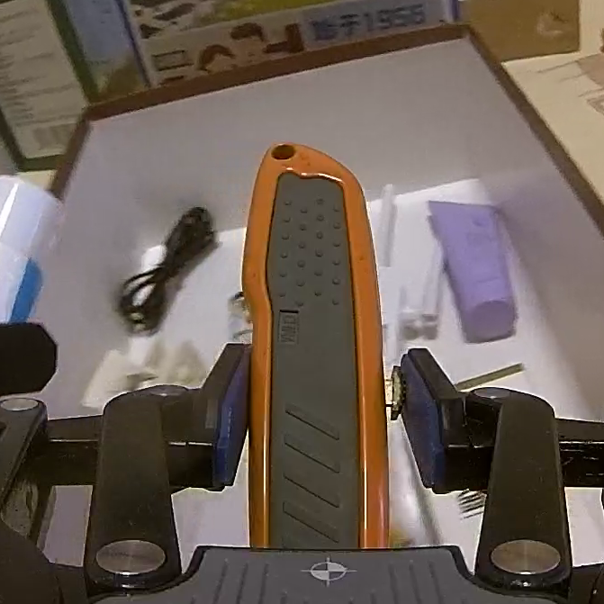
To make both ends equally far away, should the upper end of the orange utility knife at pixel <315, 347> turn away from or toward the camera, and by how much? Turn it toward the camera by 32°.
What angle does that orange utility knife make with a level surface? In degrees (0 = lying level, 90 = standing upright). 10°.
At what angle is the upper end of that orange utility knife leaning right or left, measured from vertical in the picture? Left by 3°.
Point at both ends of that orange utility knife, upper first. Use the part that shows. <305, 143> and <326, 551>
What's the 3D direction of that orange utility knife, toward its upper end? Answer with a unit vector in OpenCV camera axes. [-0.03, -0.84, 0.55]
